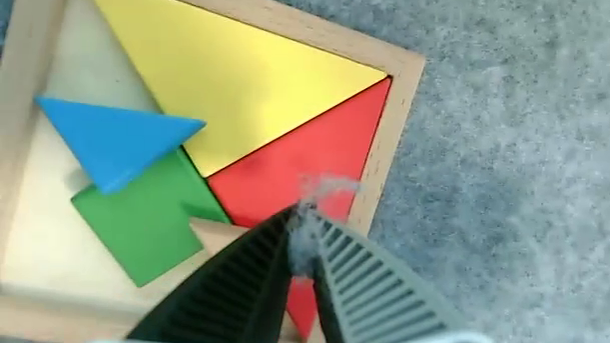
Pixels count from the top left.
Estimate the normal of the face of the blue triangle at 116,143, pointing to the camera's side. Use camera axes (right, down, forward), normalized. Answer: x=0.15, y=-0.15, z=-0.98
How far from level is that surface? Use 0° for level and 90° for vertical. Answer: 21°
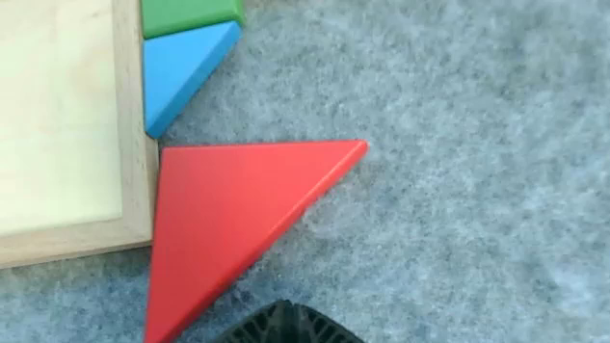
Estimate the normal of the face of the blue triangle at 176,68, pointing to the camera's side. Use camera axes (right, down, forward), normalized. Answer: x=-0.19, y=-0.30, z=-0.93
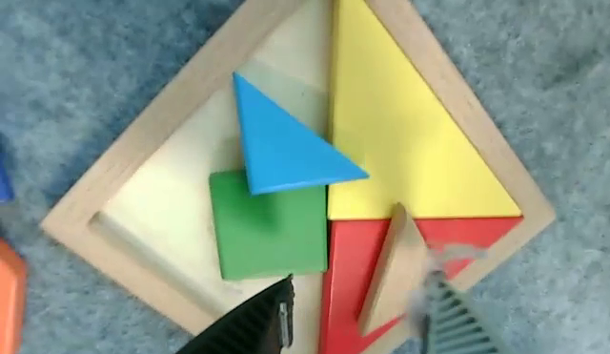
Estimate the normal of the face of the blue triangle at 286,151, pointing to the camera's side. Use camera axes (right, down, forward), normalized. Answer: x=0.21, y=-0.09, z=-0.97
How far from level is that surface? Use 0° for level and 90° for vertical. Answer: 20°
